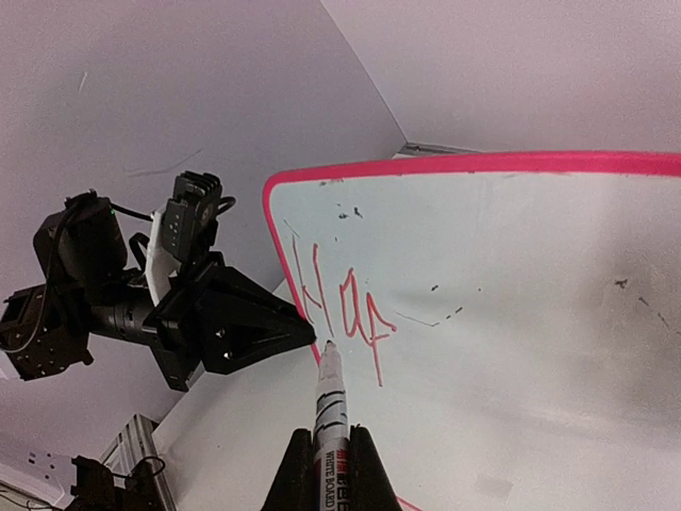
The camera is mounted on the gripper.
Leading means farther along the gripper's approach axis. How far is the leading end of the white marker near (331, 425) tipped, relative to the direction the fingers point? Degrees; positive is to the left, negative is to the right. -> 0
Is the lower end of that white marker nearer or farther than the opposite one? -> Nearer
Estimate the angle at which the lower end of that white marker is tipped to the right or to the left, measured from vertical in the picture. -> 0 deg
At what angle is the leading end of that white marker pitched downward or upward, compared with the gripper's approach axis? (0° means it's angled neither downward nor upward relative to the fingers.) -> Down by 16 deg
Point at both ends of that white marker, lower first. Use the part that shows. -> (331, 510) and (331, 340)
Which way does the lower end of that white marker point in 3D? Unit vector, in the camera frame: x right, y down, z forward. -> x=0.02, y=0.18, z=-0.98
